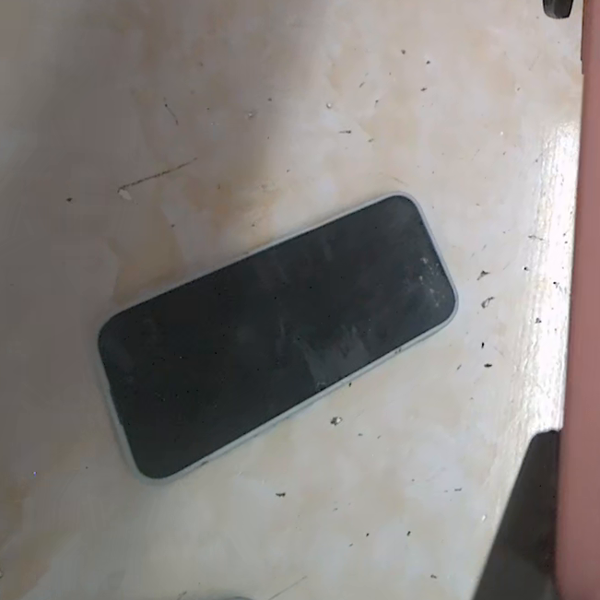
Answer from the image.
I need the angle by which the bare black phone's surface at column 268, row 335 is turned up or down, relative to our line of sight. up by 6 degrees
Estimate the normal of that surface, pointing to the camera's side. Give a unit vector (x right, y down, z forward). x=0.00, y=-0.15, z=-0.99
